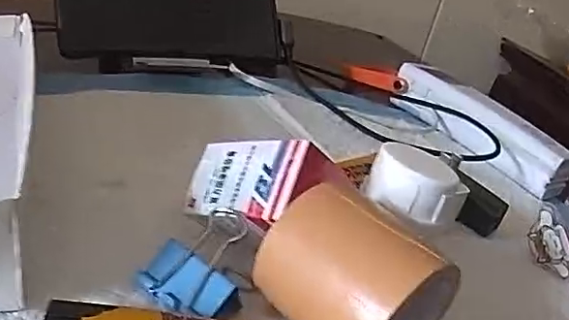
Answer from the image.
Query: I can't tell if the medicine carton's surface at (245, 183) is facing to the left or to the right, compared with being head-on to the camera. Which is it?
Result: left
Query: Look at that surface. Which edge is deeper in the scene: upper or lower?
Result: upper
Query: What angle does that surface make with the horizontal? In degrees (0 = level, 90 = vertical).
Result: 57°
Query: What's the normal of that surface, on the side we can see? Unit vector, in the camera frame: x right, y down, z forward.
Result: (-0.52, -0.48, -0.70)
